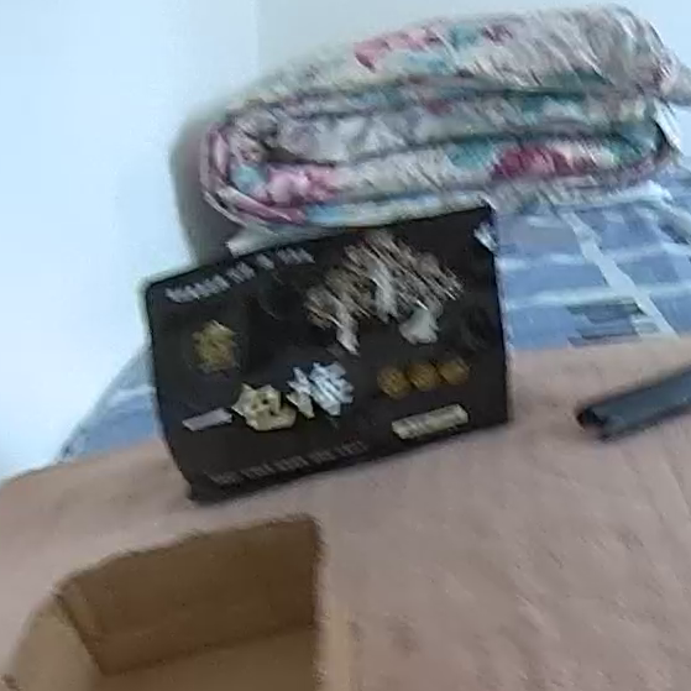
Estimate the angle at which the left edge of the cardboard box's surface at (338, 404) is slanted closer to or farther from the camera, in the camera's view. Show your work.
Normal (right, down, forward): [-0.03, 0.07, -1.00]
Result: Farther by 2°.
